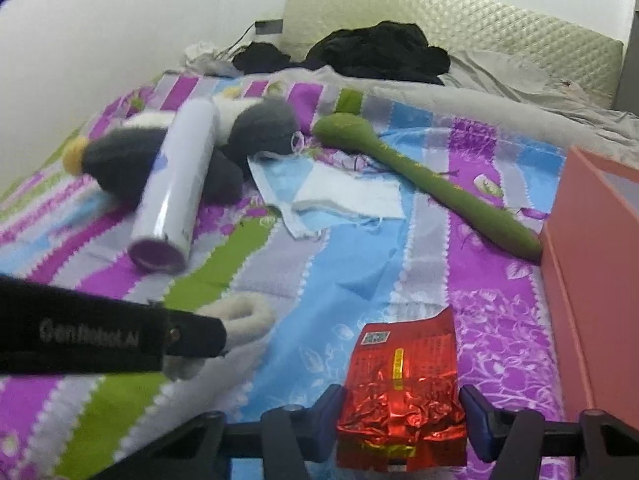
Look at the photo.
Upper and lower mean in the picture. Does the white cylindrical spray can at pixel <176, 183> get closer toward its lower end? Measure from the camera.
Yes
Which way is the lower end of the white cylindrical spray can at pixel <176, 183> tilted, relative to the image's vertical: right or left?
Left
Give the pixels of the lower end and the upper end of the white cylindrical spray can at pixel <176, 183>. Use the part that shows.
<156, 271> and <205, 98>
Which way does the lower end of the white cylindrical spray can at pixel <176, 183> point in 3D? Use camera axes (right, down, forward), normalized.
[0.04, 0.82, -0.57]
